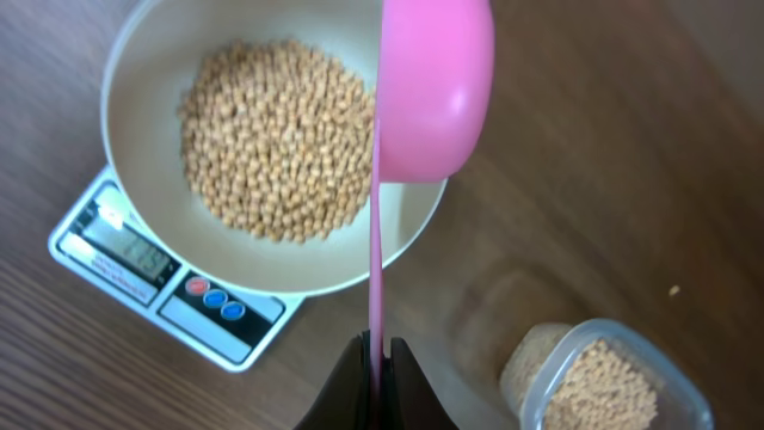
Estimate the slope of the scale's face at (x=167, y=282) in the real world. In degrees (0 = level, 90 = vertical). 7 degrees
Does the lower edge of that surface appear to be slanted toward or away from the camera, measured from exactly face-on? away from the camera
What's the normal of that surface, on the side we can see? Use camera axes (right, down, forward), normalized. [0.19, 0.12, -0.97]
